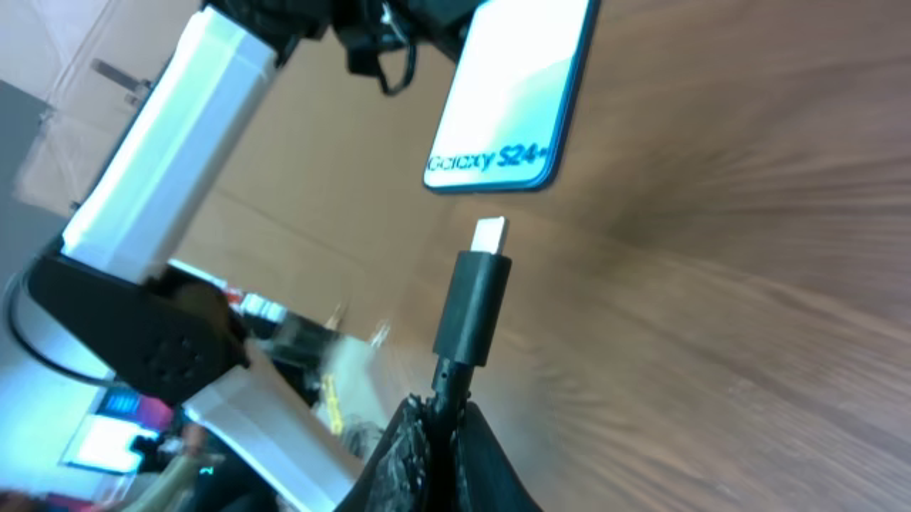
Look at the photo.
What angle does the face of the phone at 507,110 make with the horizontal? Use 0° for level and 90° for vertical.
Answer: 17 degrees.
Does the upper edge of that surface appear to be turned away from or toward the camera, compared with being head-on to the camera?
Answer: Away.
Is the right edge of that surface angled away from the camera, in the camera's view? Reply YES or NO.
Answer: NO
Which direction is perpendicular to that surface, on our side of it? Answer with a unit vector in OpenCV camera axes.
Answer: (-0.67, -0.31, -0.67)
